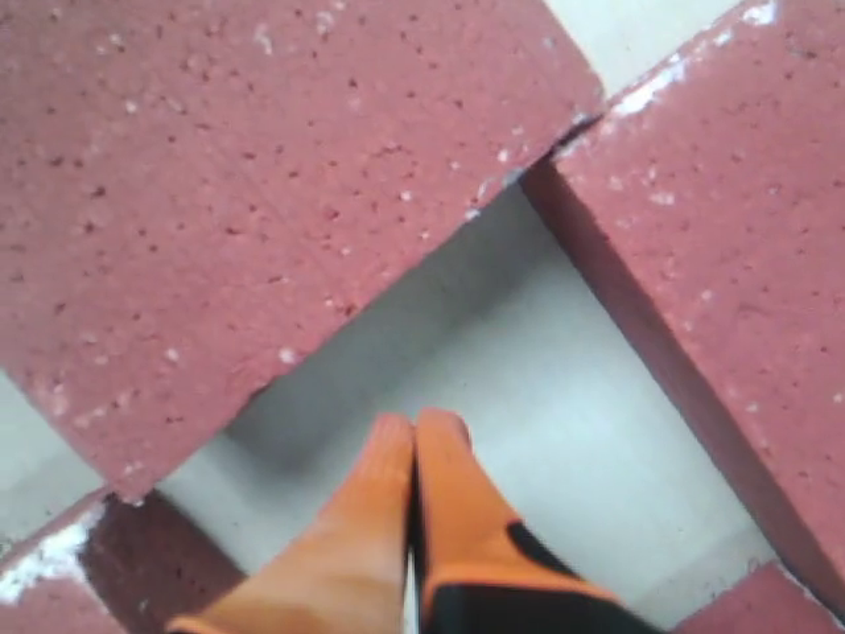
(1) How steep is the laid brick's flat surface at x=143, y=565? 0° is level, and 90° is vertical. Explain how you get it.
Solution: Normal (right, down, forward): x=0.79, y=-0.61, z=0.00
Up: x=0.02, y=0.15, z=-0.99
Result: 86 degrees
